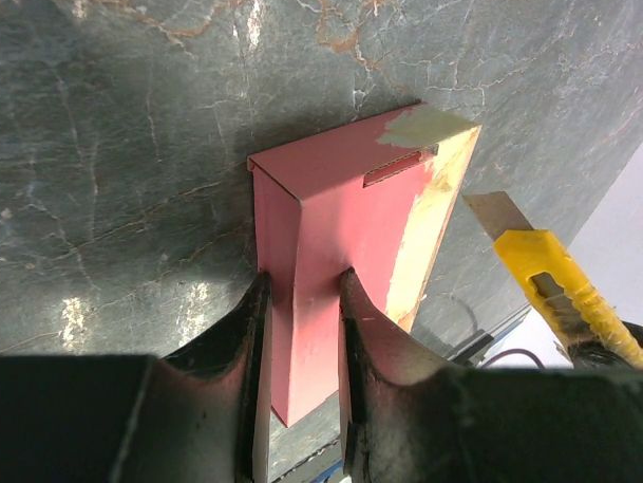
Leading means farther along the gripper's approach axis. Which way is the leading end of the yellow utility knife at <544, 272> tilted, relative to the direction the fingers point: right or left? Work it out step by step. Ends: upper <474, 189>; lower <629, 373>
Axis, lower to upper (right, down, forward): x=-0.55, y=-0.80, z=0.24
Fingers: x=-0.02, y=-0.78, z=0.63
Result: Left
